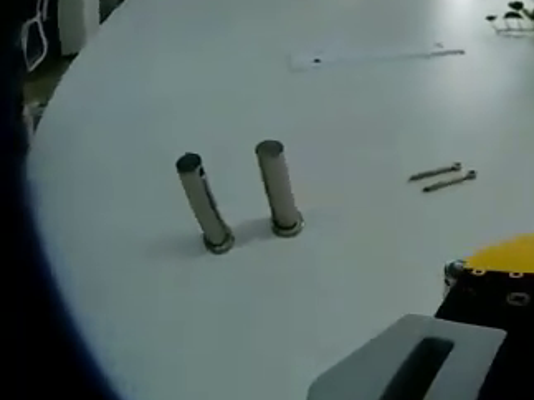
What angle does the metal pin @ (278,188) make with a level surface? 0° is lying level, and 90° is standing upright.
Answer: 88 deg
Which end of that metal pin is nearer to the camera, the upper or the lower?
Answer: the upper end
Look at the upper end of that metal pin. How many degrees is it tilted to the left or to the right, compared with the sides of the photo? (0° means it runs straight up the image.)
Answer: 15 deg to the left
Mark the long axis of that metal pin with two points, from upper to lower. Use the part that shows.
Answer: (267,140) and (292,235)
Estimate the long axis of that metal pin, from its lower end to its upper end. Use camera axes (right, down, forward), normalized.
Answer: [-0.21, -0.73, -0.65]
